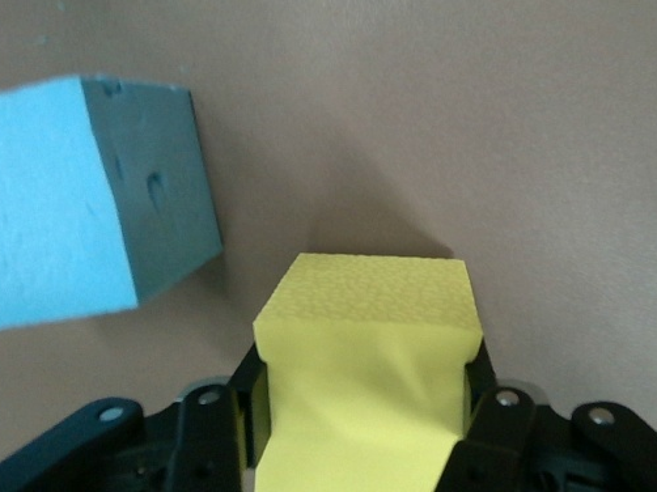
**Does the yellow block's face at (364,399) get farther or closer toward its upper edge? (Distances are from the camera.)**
closer

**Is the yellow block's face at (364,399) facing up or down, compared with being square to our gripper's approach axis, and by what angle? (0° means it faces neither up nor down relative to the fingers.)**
5° down

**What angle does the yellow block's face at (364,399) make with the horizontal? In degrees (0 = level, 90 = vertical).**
3°

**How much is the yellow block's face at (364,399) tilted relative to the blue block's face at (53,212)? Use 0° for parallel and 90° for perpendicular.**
4°

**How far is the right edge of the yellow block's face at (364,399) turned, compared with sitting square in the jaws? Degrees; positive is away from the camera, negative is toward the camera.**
2

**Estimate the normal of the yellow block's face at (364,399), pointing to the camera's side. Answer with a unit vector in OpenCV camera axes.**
[-0.11, 0.30, -0.95]

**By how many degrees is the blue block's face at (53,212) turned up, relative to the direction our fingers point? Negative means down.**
-2

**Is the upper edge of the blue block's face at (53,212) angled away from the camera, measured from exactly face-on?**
nope

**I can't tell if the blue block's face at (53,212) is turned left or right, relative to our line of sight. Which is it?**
left

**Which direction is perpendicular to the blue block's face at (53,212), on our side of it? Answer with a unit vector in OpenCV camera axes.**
[-0.15, 0.24, -0.96]

